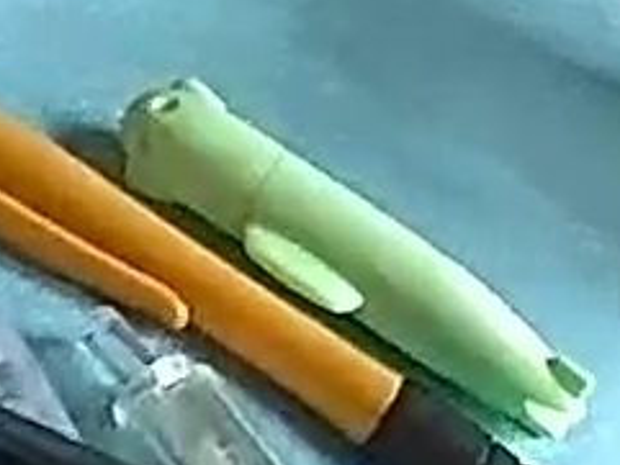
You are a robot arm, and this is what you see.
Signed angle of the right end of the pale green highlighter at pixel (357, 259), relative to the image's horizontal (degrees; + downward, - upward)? 34
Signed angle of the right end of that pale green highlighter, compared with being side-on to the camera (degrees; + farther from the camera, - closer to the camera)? 2
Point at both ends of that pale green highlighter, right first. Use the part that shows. (578, 420) and (127, 110)
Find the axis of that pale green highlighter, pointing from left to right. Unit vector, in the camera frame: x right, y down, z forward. x=0.84, y=0.54, z=0.00
